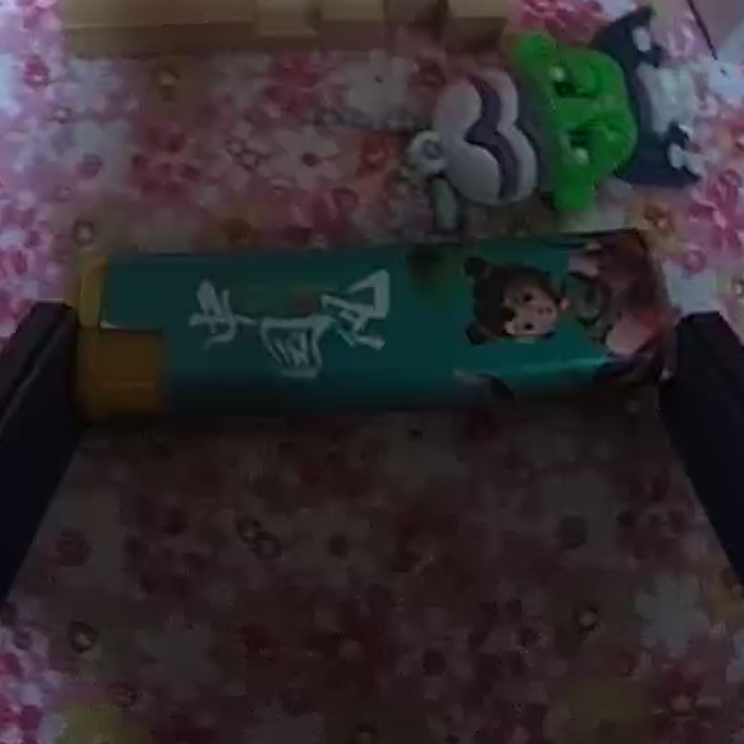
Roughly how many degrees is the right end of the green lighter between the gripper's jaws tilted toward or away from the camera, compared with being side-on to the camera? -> 0°
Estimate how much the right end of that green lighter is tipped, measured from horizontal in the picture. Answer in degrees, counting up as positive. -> 3
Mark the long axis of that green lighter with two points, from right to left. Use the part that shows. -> (672, 304) and (78, 337)
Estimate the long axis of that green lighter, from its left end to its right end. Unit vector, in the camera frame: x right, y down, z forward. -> (1.00, -0.05, -0.01)
